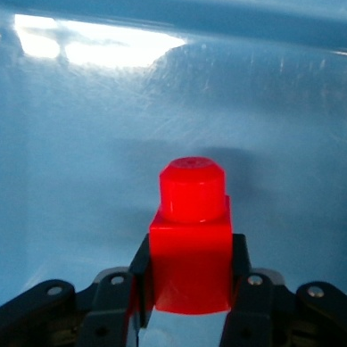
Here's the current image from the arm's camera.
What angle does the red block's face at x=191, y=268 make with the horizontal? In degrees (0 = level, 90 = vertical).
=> 8°
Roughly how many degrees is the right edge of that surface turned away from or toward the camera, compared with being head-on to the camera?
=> toward the camera by 5°
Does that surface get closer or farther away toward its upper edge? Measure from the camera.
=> closer
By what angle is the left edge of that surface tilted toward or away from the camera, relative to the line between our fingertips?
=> away from the camera by 1°
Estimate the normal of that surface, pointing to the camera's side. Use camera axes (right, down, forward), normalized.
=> x=-0.13, y=0.18, z=-0.97
